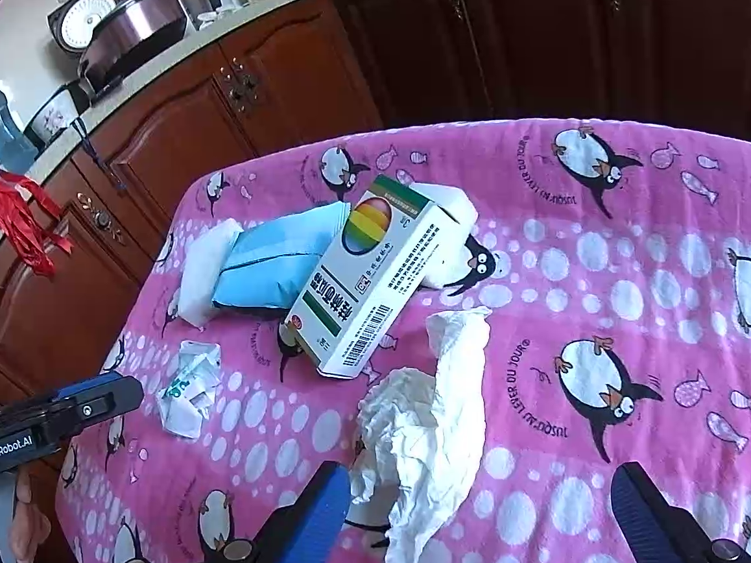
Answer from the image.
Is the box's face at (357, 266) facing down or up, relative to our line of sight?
Up.
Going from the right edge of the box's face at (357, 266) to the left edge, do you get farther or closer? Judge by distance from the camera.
Farther.
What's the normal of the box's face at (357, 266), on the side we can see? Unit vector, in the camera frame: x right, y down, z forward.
[-0.59, -0.28, -0.76]
